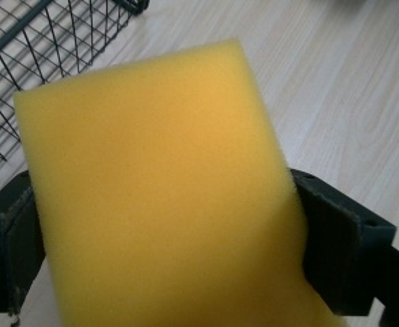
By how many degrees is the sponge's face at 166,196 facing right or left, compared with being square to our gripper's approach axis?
Right by 2 degrees.
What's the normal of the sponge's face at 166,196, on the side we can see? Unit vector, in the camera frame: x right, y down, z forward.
(0.23, -0.17, -0.96)
